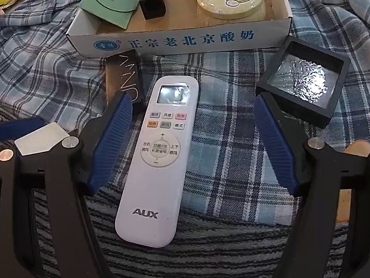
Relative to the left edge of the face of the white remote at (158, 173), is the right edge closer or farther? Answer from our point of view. Closer
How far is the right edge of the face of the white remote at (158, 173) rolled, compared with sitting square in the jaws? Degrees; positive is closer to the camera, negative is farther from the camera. 9
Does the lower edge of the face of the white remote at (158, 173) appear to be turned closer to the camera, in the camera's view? Yes
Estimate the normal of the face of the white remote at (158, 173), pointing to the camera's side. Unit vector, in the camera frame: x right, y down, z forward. x=-0.17, y=-0.45, z=-0.88
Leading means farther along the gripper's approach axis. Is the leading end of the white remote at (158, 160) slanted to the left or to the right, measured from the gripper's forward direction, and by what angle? 10° right
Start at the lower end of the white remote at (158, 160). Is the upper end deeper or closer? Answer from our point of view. Deeper
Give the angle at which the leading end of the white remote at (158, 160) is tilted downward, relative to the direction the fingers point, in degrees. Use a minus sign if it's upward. -24
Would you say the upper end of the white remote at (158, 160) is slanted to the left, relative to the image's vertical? No
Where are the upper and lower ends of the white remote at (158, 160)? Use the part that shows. (179, 74) and (137, 244)
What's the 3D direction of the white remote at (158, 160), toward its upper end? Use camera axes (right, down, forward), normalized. x=0.17, y=-0.89, z=0.43
